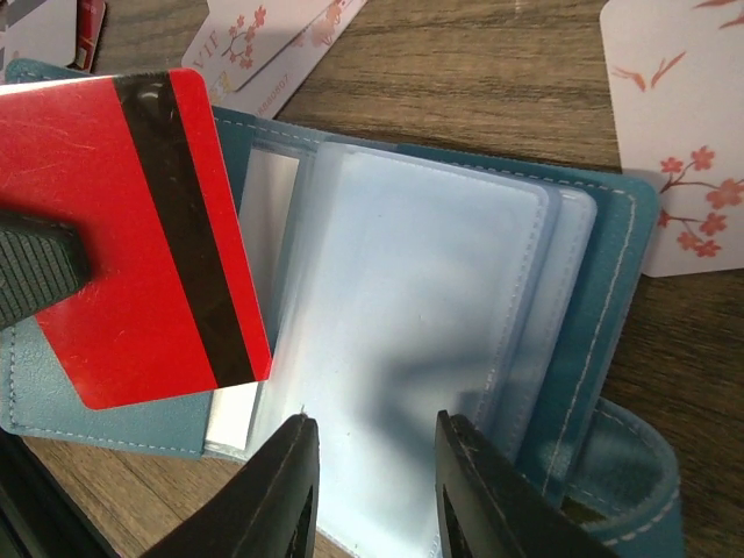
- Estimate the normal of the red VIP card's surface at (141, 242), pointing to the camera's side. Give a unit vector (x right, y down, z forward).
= (0.14, 0.46, -0.88)
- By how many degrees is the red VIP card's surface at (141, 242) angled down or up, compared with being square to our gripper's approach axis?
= 2° down
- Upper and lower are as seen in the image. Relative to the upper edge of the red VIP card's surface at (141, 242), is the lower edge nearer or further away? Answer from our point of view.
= further away
